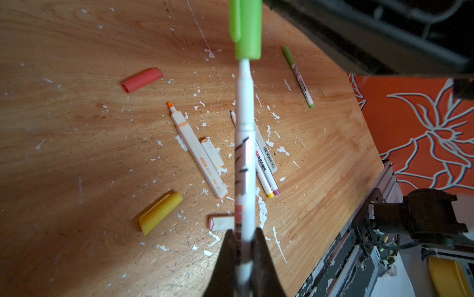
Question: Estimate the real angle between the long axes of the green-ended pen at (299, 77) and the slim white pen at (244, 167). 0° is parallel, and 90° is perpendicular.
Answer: 27°

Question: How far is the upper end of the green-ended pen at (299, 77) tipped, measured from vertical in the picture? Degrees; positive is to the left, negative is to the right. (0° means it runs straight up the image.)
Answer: 25

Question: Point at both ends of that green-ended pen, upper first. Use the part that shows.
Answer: (284, 46) and (313, 107)

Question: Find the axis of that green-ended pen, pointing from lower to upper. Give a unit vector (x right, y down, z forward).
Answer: x=-0.45, y=-0.89, z=-0.01

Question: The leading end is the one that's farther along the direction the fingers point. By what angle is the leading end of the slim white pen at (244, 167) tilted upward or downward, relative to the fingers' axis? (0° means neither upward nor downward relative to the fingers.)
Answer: 63° up

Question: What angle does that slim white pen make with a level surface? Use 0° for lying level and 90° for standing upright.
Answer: 15°

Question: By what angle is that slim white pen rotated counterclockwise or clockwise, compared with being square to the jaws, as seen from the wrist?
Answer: 0°

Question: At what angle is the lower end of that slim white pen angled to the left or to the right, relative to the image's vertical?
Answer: 0°

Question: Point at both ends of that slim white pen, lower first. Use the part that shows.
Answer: (244, 295) and (245, 58)

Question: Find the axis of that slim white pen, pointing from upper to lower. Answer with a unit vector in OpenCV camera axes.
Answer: x=0.00, y=1.00, z=0.02

